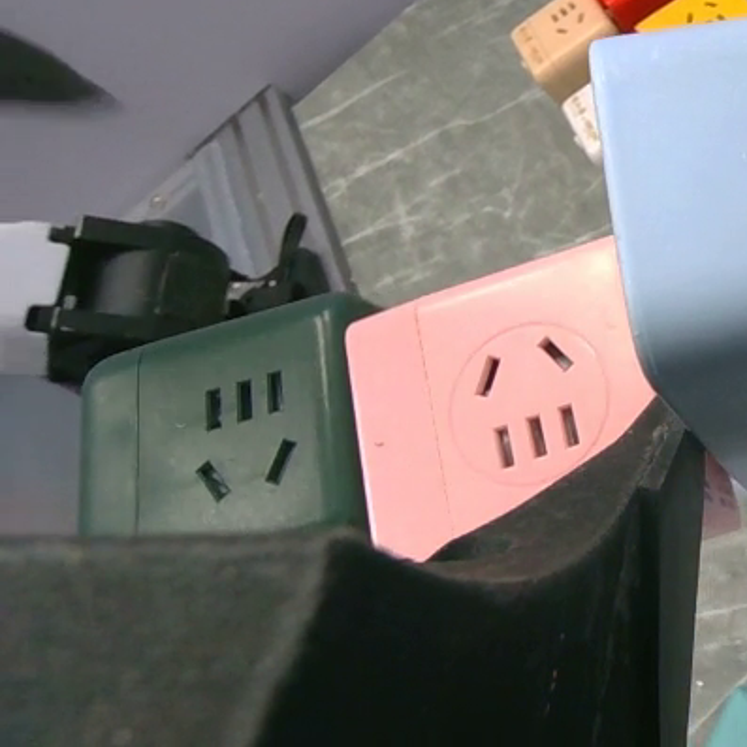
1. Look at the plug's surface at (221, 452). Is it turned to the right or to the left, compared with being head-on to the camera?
to the left
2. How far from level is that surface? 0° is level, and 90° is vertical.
17 degrees
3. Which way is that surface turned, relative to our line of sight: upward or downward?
upward
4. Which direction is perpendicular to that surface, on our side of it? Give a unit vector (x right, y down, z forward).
x=-0.54, y=-0.20, z=-0.82
